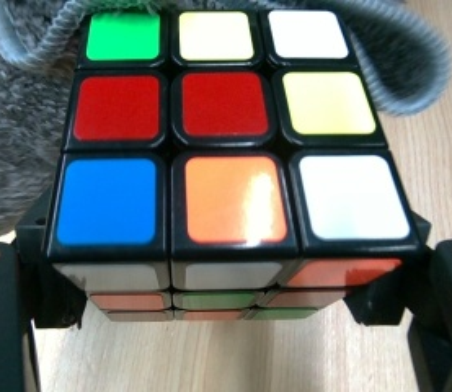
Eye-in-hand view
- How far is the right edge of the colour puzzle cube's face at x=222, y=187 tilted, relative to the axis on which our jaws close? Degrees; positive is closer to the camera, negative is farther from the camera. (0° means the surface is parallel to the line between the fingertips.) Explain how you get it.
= Normal (right, down, forward): x=0.13, y=-0.42, z=-0.90
Line between the fingertips: x=0.99, y=0.01, z=0.12
Result: -1
